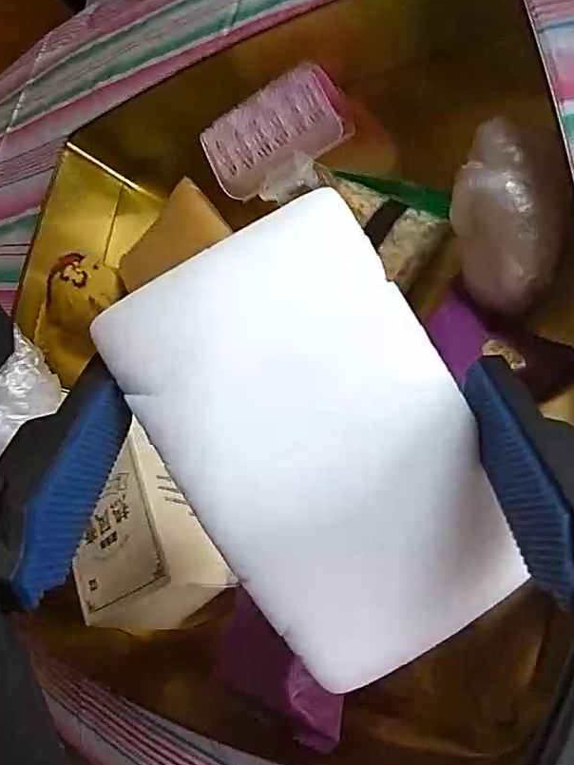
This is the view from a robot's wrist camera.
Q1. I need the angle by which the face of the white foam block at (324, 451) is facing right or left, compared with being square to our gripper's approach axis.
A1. Right by 3°.

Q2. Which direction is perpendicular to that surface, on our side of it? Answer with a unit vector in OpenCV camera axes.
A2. [0.04, 0.03, -1.00]

